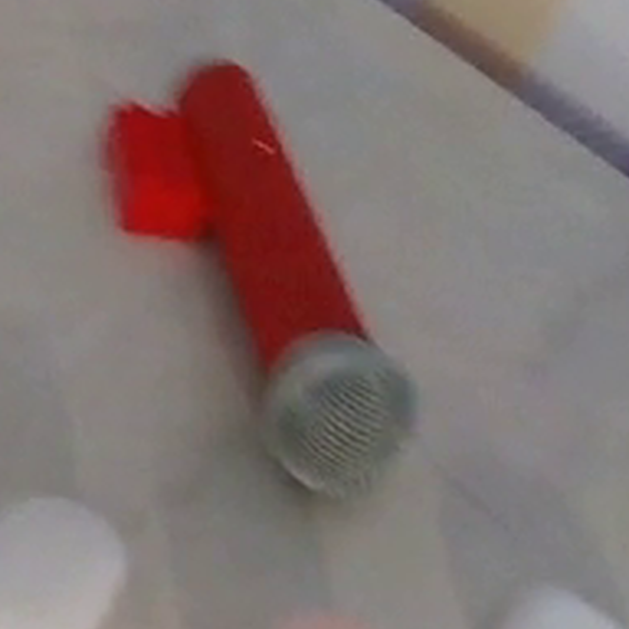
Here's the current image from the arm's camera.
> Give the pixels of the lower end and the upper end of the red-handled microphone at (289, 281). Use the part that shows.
(369, 488) and (205, 67)
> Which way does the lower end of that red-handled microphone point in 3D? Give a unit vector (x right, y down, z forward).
x=0.25, y=0.63, z=-0.74
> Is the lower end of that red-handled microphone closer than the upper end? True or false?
true
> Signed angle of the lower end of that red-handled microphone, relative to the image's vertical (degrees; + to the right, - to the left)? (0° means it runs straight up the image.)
21
